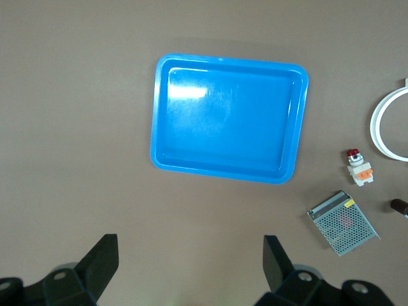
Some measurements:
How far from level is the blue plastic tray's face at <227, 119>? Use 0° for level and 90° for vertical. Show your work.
Normal (right, down, forward): x=-0.10, y=0.16, z=-0.98
Up: x=-0.10, y=0.16, z=-0.98
Result: 0°

